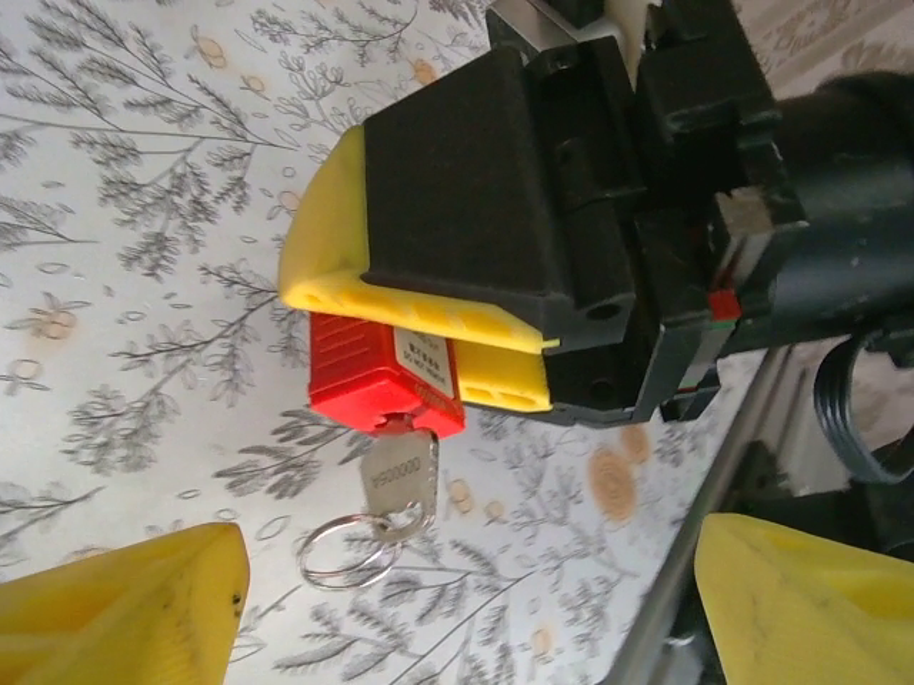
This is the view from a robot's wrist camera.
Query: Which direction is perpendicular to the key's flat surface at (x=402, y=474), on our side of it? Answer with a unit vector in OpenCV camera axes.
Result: x=-0.66, y=-0.26, z=-0.71
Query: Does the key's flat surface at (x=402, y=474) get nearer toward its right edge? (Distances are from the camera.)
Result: yes
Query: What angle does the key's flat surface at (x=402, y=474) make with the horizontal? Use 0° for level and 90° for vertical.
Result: 81°
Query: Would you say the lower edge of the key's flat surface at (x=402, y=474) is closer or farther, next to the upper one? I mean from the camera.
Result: closer
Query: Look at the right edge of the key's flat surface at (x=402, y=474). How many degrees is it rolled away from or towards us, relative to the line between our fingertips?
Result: towards by 40°
